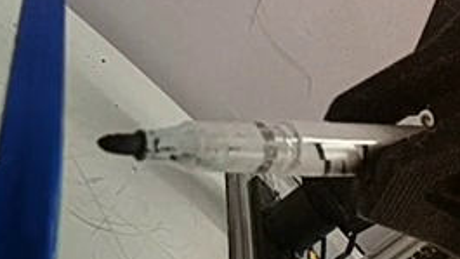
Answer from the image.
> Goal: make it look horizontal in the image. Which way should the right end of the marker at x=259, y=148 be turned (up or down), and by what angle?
0°
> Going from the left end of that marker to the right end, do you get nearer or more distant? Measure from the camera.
More distant
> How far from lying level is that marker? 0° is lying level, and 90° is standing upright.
27°
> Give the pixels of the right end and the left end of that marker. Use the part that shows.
x=421, y=147 and x=98, y=149
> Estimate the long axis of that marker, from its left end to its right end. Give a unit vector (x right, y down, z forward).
[0.83, 0.01, 0.55]
